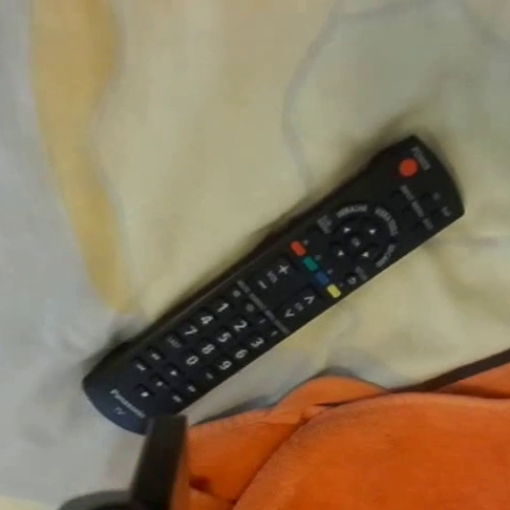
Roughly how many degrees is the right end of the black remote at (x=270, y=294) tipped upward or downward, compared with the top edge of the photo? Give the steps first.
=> Ends: right (x=447, y=169); left (x=101, y=414)
Result: up by 35°
